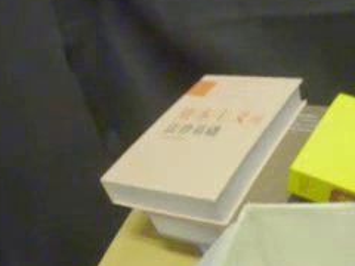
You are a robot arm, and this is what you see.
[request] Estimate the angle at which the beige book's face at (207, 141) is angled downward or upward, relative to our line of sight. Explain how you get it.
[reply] Normal (right, down, forward): (-0.27, -0.82, -0.50)
Result: 57 deg up
